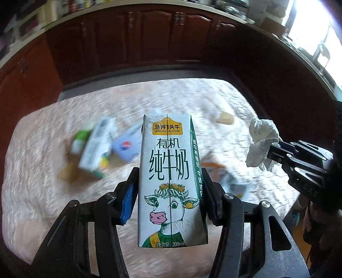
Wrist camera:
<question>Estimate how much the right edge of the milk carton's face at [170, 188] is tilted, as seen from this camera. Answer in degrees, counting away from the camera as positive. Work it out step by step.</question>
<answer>Normal (right, down, forward): x=0.06, y=-0.53, z=-0.84
Result: 3</answer>
